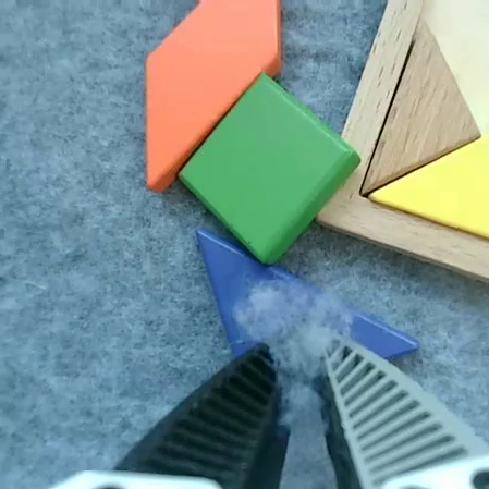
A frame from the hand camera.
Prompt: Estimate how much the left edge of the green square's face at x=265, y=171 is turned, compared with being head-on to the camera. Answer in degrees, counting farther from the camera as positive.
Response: 26

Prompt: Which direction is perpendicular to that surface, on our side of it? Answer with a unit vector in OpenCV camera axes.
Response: (-0.47, -0.09, -0.88)

